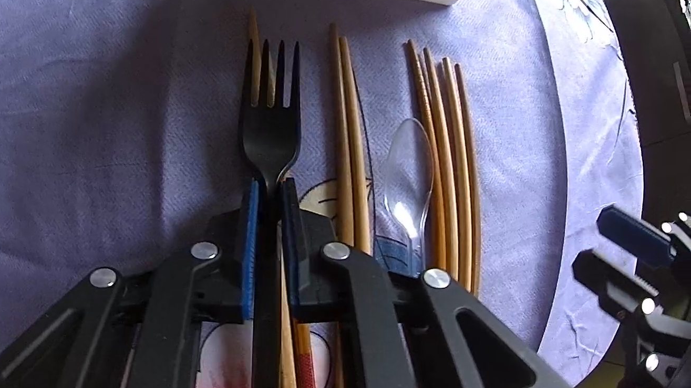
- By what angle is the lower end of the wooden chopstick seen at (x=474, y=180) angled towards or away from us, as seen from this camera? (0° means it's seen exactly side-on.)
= away from us by 2°
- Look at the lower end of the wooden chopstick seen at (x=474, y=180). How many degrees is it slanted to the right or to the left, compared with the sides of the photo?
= to the right by 4°
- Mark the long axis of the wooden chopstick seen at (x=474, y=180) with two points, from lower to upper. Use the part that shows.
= (x=474, y=296) and (x=456, y=64)
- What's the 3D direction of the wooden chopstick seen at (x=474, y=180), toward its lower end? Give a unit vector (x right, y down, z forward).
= x=0.07, y=1.00, z=0.02
